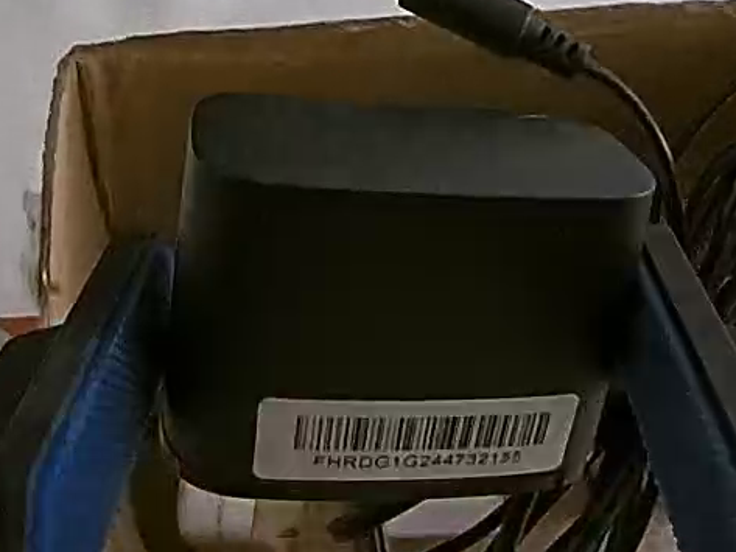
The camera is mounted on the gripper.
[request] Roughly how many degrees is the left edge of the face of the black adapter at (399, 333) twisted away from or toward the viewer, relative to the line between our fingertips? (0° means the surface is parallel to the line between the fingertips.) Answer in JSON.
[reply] {"direction": "toward", "degrees": 9}
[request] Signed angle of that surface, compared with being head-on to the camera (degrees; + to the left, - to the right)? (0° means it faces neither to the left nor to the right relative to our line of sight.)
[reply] -12
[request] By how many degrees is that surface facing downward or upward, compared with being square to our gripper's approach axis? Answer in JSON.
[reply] {"direction": "up", "degrees": 5}
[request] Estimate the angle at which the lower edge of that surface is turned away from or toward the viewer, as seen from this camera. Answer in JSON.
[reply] {"direction": "away", "degrees": 30}
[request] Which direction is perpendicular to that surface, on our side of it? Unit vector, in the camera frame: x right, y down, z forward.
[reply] (0.14, 0.44, -0.89)
